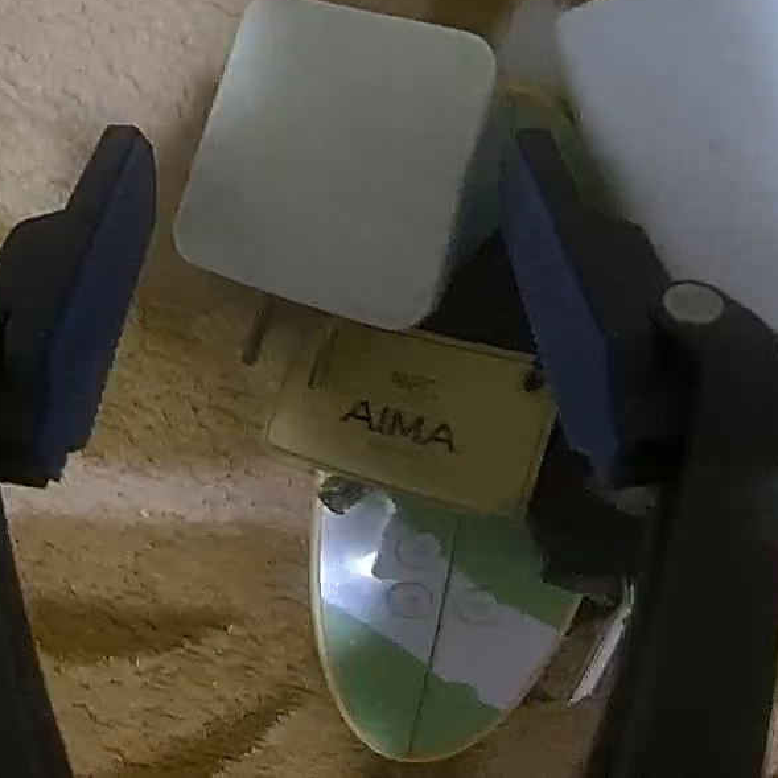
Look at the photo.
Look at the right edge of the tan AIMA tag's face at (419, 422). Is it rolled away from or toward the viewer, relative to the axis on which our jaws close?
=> Toward the viewer
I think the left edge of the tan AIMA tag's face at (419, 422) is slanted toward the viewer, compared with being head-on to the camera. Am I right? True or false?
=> False
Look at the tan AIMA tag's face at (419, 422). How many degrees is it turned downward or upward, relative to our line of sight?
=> Downward by 7°
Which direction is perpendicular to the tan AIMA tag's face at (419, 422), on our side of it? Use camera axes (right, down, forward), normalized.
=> [-0.30, 0.08, -0.95]
